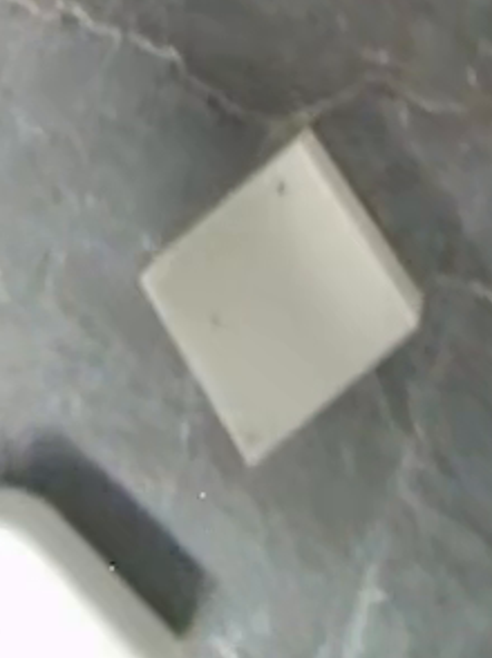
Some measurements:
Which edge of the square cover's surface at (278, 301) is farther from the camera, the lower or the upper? Lower.
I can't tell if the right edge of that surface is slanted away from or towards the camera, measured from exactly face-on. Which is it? Towards.
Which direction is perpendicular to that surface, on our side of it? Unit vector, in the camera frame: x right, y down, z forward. (-0.16, 0.27, -0.95)
